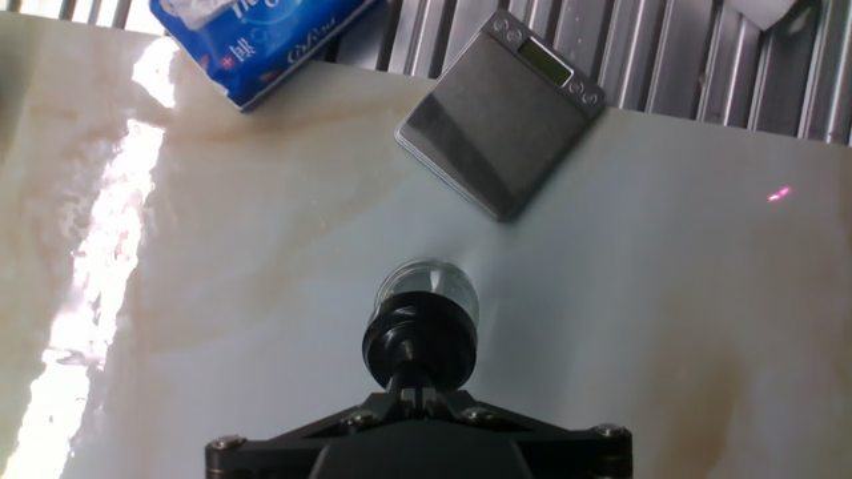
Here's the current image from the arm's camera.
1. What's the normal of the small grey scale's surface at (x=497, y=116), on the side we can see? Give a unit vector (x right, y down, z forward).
(0.02, -0.06, -1.00)
